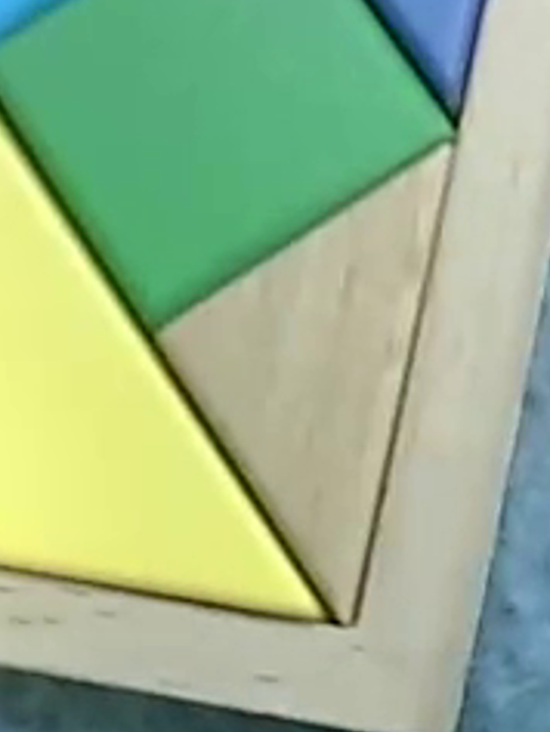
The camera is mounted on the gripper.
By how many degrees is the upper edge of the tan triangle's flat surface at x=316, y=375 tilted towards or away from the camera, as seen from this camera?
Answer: Away from the camera by 16°
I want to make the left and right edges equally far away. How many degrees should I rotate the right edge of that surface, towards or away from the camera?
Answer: Turn it away from the camera by 15°
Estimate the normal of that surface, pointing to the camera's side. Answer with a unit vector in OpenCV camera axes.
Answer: (-0.28, -0.27, -0.92)
